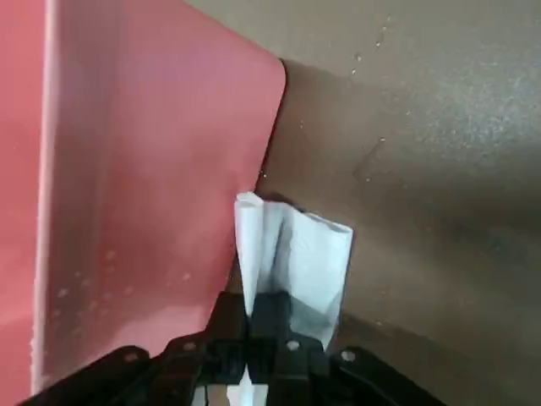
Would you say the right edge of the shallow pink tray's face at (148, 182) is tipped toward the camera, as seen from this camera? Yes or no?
No
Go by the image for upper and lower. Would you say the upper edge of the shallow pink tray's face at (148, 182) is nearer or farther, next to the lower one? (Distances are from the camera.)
Nearer
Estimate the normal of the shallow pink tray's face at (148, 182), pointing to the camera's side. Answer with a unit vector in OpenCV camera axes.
(0.79, 0.41, -0.45)
